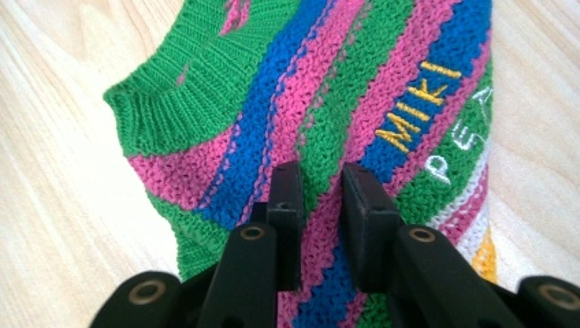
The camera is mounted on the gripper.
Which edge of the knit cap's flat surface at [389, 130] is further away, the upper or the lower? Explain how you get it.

Normal (right, down, forward): (-0.06, -0.08, -1.00)
Result: Upper.

